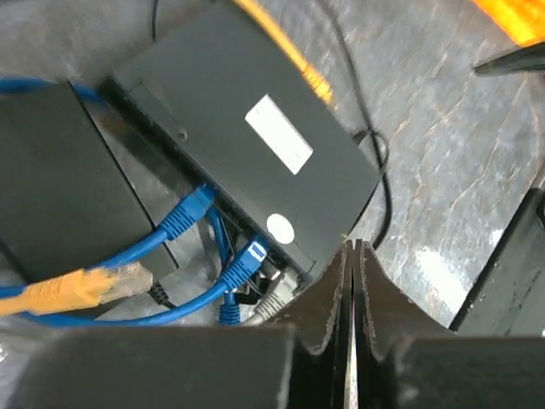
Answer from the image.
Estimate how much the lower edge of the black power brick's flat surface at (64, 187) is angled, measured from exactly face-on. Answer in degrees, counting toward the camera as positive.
6
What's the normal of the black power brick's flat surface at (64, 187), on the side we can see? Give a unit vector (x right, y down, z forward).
[0.43, -0.06, -0.90]
